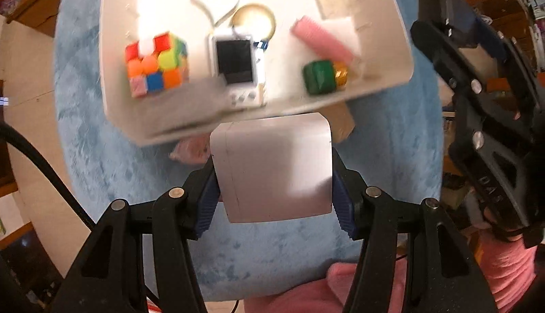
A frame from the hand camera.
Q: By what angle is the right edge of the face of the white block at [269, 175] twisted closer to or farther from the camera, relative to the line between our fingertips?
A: 1 degree farther from the camera.
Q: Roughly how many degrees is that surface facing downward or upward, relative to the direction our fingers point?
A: 10 degrees upward.
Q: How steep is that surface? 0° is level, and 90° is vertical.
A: 12 degrees.
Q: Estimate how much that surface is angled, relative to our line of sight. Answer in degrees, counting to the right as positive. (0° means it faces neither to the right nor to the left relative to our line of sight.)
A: 1
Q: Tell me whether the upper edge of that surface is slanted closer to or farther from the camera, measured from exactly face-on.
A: Closer to the camera.
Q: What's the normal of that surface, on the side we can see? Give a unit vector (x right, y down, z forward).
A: [0.03, 0.36, -0.93]
